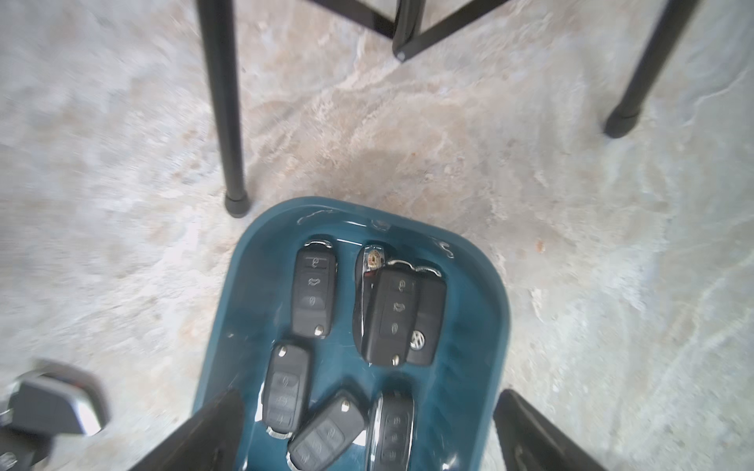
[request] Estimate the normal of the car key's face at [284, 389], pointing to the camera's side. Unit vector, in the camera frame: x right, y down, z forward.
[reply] (0.02, -0.05, -1.00)
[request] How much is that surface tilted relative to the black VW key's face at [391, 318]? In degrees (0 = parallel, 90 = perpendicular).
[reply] 6 deg
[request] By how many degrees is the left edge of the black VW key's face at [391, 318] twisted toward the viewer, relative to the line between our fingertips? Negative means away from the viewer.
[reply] 6
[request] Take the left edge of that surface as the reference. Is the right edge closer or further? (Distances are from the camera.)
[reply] further
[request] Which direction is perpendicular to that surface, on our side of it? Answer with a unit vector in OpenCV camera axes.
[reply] (0.13, -0.04, -0.99)
